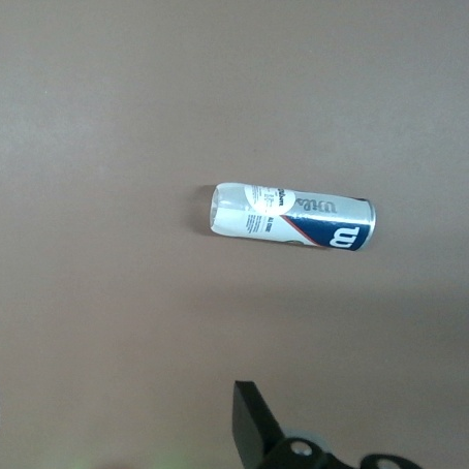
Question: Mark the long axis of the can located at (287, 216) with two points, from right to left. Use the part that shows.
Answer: (373, 228) and (210, 206)

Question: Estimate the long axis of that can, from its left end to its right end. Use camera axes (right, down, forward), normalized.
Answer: x=0.97, y=0.14, z=0.19

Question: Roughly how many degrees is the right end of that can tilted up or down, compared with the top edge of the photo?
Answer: 8 degrees down

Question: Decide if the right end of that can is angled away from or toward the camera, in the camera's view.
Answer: away

